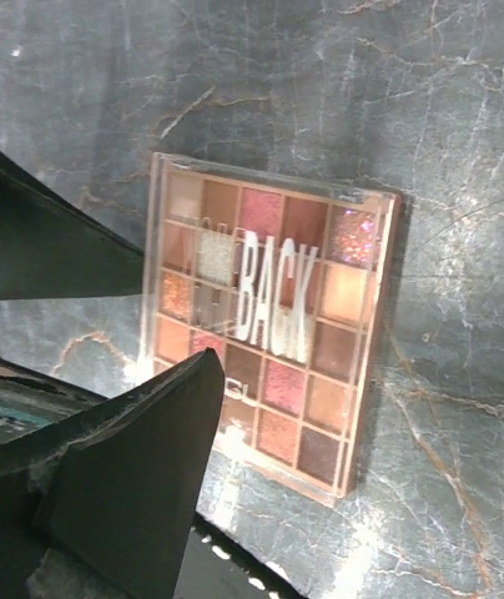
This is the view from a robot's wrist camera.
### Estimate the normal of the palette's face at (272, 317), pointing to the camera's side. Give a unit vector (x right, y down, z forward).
(-0.66, 0.12, -0.74)

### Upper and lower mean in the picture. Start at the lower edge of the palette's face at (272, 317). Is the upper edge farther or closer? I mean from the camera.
closer

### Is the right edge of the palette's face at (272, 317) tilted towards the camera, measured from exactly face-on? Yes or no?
yes

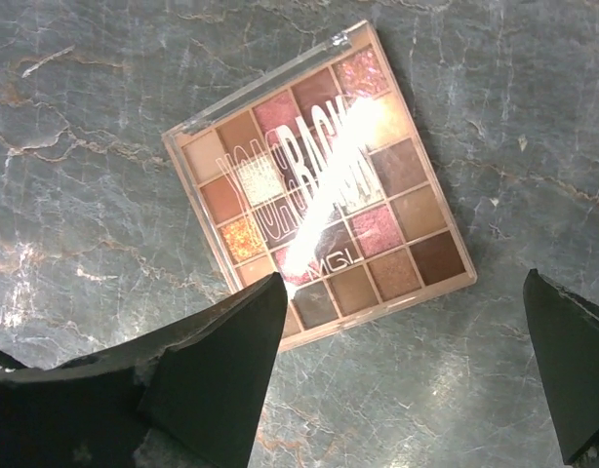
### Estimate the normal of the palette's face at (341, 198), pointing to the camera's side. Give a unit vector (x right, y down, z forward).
(-0.51, 0.13, -0.85)

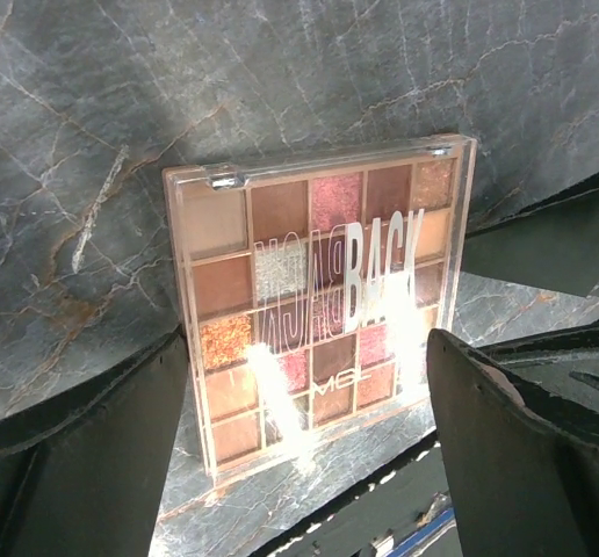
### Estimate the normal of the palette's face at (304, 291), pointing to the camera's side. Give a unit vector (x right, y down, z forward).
(0.47, 0.37, -0.80)

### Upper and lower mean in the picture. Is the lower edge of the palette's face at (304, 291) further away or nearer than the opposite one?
further away

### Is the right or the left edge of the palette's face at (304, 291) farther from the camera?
right

